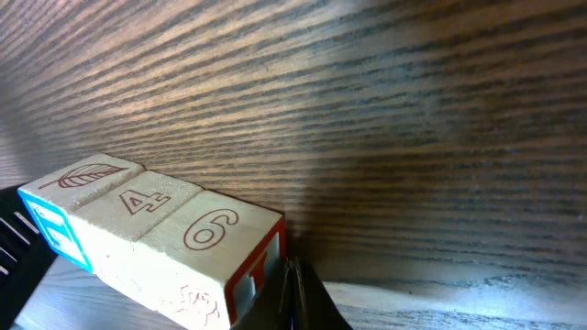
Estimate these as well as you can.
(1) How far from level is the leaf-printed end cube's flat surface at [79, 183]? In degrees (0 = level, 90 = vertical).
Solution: 88 degrees
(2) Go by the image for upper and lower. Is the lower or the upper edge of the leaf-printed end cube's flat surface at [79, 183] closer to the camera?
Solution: The lower edge
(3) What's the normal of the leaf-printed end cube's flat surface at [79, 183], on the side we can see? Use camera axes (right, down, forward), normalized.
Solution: (-0.03, -0.86, -0.51)
